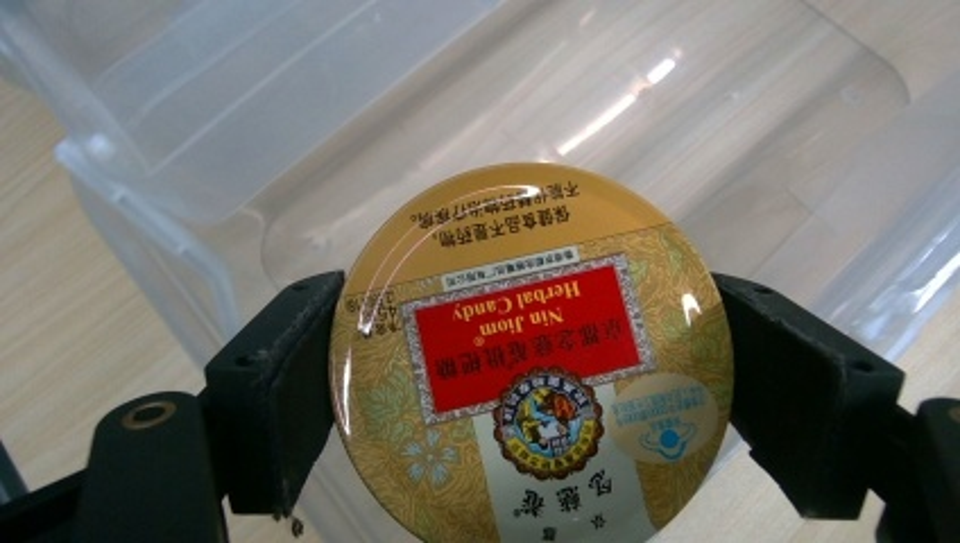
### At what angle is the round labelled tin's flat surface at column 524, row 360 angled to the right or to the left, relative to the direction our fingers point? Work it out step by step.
Normal (right, down, forward): x=0.04, y=-0.14, z=-0.99
Fingers: x=0.00, y=-0.30, z=0.95
Result: to the right by 2°

